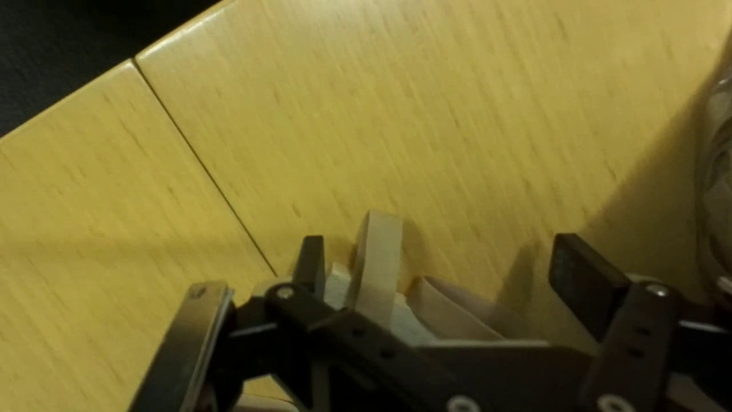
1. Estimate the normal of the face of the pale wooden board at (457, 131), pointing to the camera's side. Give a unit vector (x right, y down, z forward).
(0.04, 0.23, -0.97)
